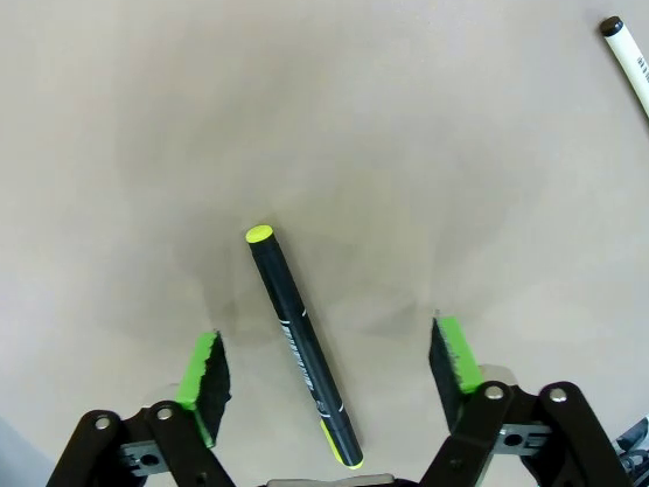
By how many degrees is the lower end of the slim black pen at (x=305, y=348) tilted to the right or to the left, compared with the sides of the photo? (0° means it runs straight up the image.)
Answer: right by 22°
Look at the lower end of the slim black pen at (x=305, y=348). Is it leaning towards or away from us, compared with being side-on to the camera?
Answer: away
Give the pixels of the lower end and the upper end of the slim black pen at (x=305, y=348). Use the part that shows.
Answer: (x=355, y=468) and (x=257, y=225)
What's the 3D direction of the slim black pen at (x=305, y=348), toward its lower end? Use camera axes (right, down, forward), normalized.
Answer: (0.28, 0.87, 0.41)
